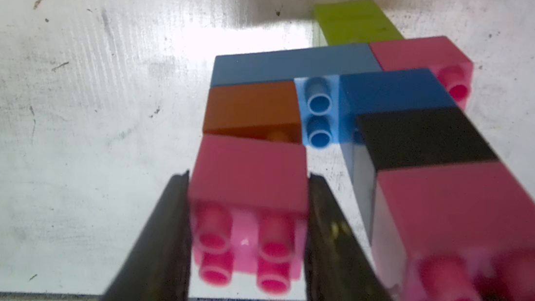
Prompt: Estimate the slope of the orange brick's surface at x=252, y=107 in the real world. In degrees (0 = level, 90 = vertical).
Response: 86°

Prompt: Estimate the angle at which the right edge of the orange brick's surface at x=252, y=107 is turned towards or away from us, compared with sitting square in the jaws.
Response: Towards us by 6°

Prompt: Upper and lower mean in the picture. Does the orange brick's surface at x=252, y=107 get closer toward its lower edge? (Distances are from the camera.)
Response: Yep

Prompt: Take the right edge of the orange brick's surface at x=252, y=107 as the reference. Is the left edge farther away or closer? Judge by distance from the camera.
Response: Farther away

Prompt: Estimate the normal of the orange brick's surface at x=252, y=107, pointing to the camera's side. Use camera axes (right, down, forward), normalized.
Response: [-0.07, -0.63, -0.77]

